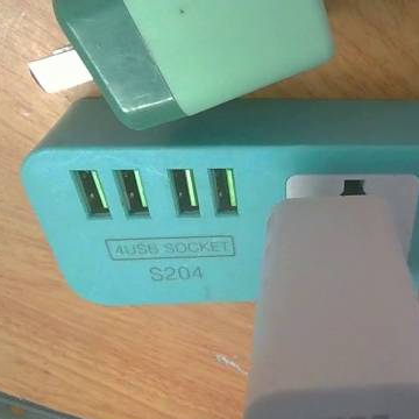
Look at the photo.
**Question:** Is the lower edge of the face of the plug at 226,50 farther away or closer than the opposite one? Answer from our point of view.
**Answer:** Farther away

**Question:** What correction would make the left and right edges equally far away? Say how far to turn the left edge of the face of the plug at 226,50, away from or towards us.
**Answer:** 0°

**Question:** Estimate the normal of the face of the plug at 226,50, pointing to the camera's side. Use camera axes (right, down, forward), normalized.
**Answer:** x=-0.03, y=0.50, z=-0.86

